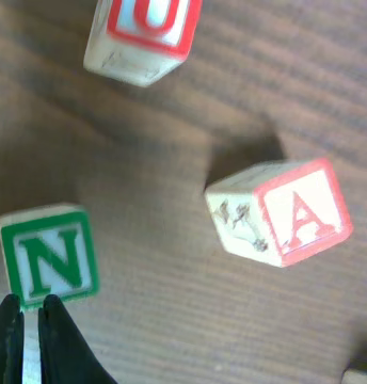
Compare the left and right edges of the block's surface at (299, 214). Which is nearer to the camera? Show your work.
Normal (right, down, forward): x=0.47, y=0.00, z=-0.88
Result: left
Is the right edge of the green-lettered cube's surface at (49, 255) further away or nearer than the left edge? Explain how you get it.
Normal (right, down, forward): x=0.49, y=-0.01, z=-0.87
Result: further away
